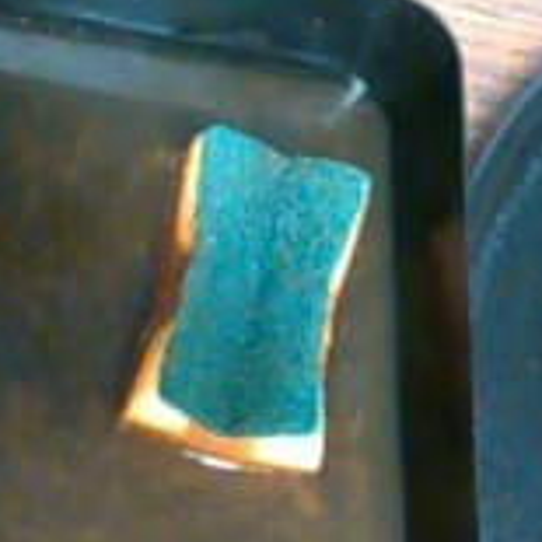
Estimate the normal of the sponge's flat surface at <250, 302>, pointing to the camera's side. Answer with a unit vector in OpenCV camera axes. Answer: x=0.29, y=-0.37, z=-0.88
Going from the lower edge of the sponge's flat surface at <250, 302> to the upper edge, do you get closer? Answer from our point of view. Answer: no
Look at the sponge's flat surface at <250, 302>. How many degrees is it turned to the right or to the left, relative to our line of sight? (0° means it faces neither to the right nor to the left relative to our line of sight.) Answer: right by 17 degrees
